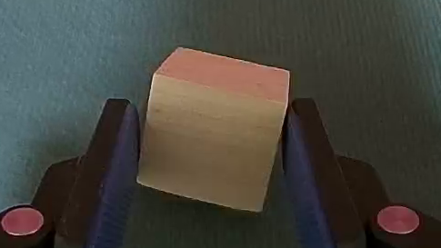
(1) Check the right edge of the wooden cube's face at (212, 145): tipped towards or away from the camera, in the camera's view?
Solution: Towards the camera
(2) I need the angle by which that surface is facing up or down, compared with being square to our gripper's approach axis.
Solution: Up by 2°
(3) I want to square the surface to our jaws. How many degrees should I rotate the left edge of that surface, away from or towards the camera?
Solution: Turn it towards the camera by 10°
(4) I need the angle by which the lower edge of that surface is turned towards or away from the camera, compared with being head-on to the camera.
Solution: Away from the camera by 32°
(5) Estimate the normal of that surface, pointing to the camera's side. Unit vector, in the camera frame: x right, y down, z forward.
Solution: [-0.16, 0.48, -0.86]
